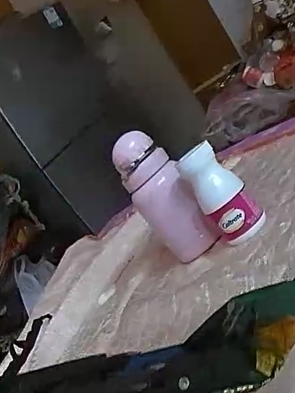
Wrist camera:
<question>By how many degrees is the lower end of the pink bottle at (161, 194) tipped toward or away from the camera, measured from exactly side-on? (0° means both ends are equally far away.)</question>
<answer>Away from the camera by 3°.</answer>
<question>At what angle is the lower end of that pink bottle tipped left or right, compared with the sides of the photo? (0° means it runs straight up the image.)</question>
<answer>Right by 31°.</answer>
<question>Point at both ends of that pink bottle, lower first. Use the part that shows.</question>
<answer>(199, 255) and (125, 132)</answer>
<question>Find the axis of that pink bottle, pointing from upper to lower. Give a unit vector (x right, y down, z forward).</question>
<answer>(0.56, 0.82, 0.04)</answer>
